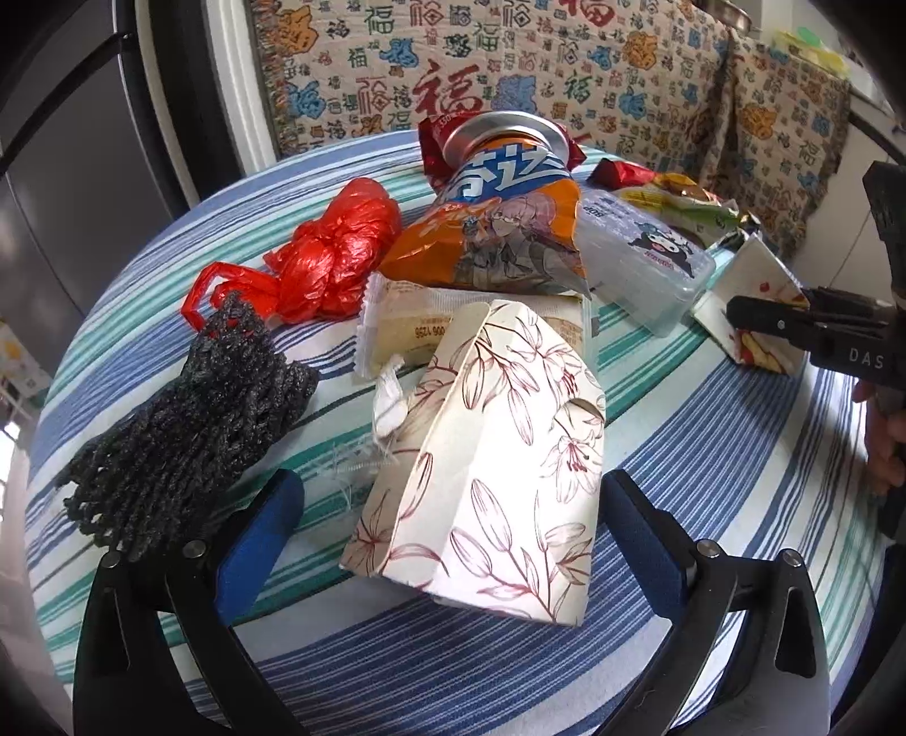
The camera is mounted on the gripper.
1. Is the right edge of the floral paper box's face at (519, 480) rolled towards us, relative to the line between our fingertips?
nope
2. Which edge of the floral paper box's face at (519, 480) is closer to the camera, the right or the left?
left
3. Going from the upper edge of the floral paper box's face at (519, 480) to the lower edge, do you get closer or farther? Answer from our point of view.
closer
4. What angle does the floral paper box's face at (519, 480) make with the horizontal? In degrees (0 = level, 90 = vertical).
35°
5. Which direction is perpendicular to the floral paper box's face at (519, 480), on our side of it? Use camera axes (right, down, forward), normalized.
x=0.55, y=-0.34, z=-0.76
